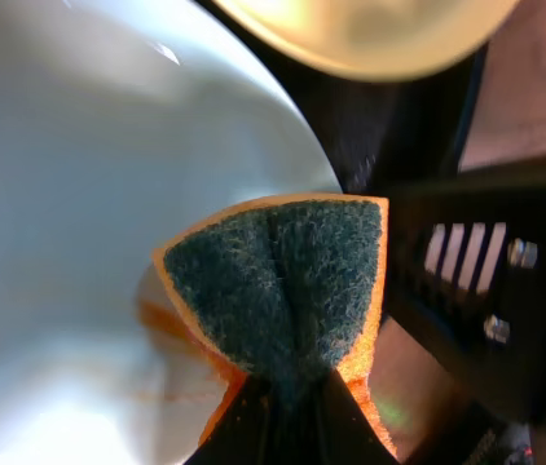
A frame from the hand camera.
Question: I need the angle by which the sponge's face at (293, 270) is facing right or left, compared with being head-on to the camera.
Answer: 6 degrees right

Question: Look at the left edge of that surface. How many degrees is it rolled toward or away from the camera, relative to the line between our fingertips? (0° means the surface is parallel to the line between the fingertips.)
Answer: 6 degrees toward

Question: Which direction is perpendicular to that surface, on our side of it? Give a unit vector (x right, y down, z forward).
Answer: (0.06, -0.14, -0.99)

